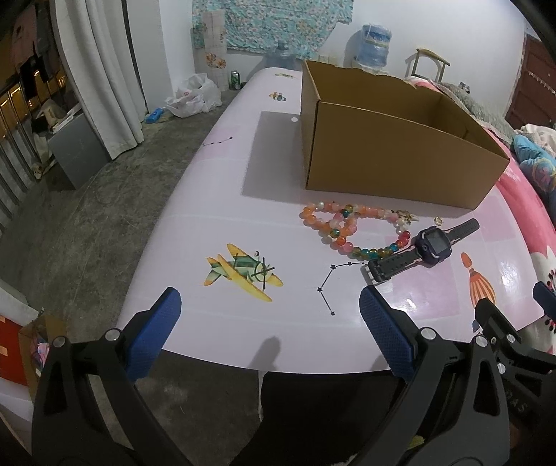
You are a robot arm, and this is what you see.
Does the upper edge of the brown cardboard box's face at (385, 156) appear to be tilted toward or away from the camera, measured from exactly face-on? toward
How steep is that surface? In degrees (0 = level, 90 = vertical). 83°
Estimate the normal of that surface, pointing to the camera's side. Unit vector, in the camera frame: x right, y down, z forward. [-0.09, 0.89, -0.46]
